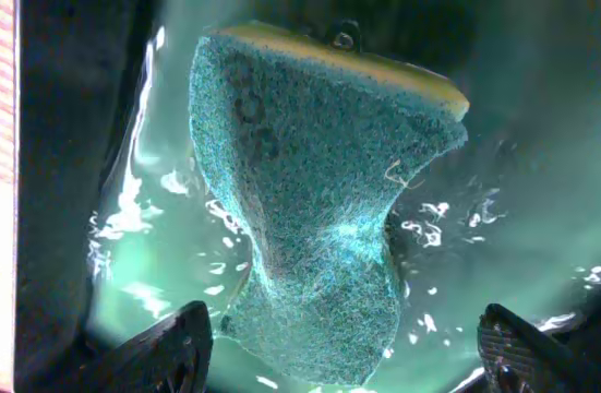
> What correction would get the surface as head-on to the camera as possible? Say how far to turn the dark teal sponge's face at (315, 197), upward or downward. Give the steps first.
Normal (right, down, forward): x=-0.16, y=0.53, z=-0.83
Result: turn it 33° up
